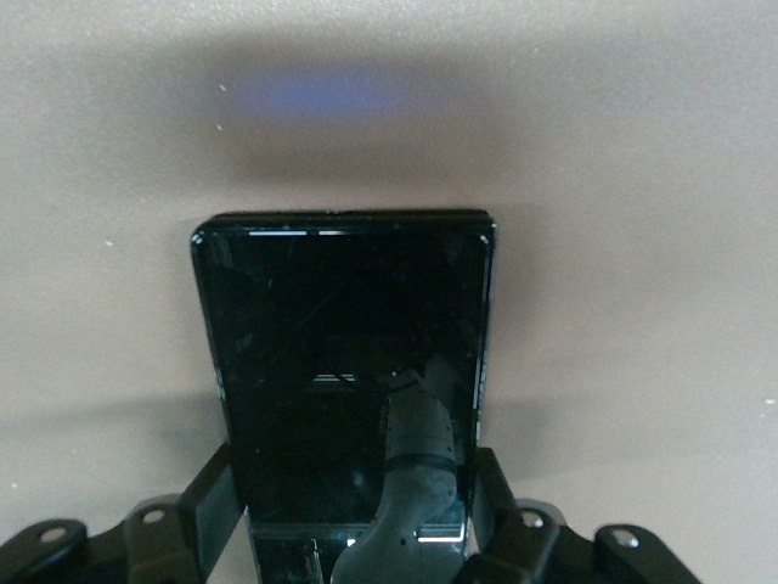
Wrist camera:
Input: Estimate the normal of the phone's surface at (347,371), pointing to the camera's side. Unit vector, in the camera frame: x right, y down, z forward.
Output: x=0.01, y=0.38, z=-0.92
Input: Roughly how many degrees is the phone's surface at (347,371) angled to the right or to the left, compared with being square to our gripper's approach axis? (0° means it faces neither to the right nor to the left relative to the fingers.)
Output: 0 degrees
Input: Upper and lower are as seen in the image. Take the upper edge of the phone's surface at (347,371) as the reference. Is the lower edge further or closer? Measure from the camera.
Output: further
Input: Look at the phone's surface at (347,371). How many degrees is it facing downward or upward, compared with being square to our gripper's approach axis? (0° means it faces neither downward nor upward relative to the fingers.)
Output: 16 degrees downward
